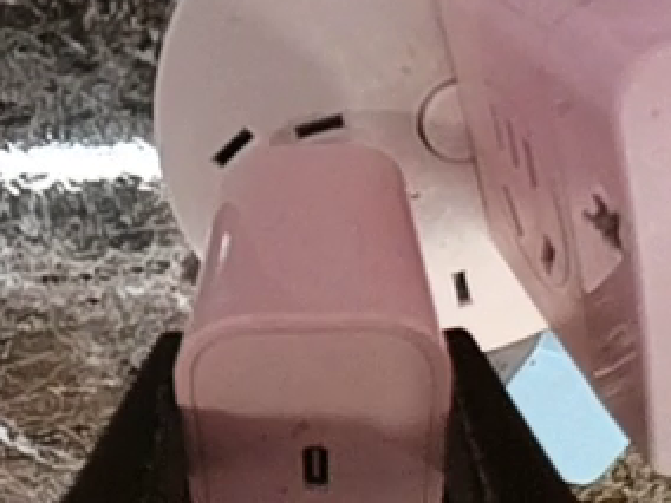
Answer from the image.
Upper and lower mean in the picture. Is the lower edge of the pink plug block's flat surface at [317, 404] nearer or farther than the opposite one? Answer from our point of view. farther
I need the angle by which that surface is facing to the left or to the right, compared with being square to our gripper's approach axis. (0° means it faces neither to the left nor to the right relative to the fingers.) to the left by 3 deg
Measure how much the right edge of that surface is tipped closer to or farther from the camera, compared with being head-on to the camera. closer to the camera by 4 deg
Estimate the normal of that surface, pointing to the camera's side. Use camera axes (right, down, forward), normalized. (-0.03, 0.50, -0.86)
